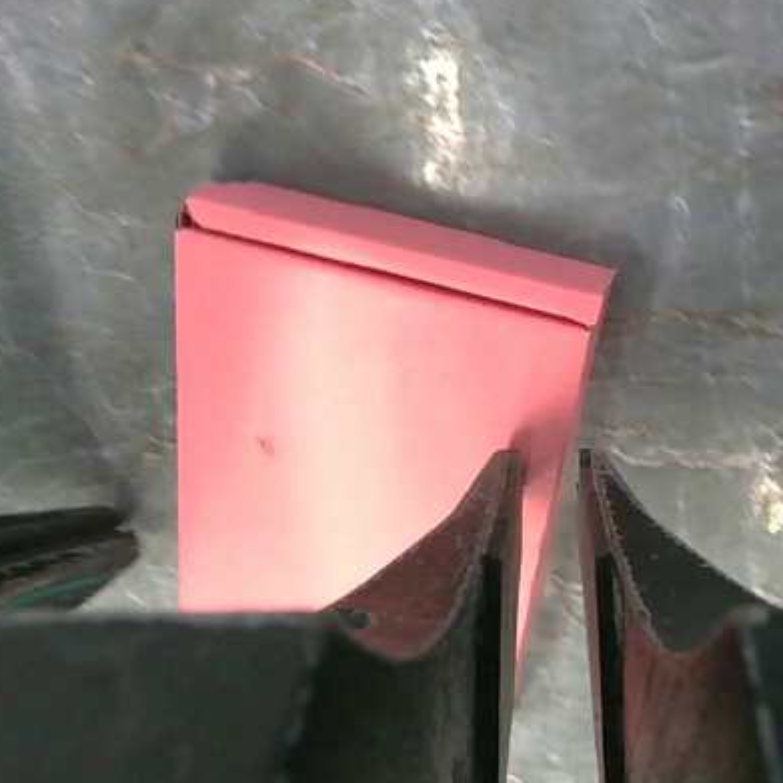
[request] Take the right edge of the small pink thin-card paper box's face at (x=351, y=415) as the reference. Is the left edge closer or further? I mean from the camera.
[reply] Further
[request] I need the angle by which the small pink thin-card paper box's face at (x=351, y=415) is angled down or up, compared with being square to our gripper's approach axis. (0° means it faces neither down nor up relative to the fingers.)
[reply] 28° up
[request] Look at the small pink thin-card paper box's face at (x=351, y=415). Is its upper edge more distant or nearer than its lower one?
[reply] Nearer
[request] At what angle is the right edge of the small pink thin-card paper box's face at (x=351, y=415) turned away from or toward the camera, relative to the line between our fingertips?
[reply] 12° toward the camera
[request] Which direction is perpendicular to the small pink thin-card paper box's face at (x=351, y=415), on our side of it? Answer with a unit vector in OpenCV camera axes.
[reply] (-0.38, 0.40, -0.84)
